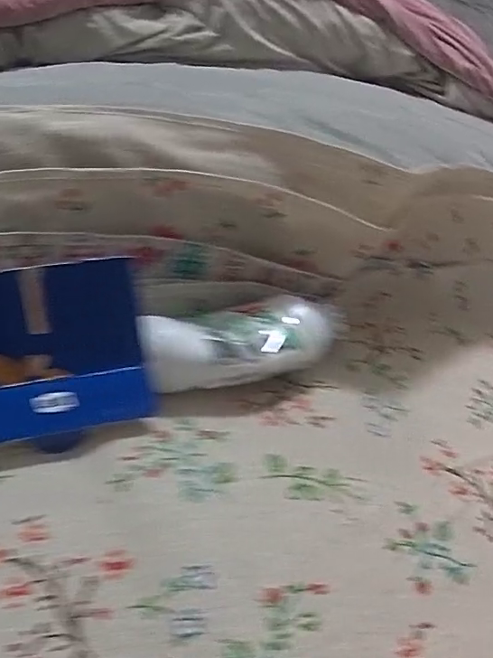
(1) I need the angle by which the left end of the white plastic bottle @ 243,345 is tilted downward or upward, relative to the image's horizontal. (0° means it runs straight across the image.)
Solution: 14° downward
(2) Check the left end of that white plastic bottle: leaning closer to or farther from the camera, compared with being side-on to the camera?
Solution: closer to the camera
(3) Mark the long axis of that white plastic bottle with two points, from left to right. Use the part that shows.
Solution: 148,369 and 338,323
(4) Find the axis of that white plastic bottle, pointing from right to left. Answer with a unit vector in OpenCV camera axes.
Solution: (-0.82, 0.21, -0.53)
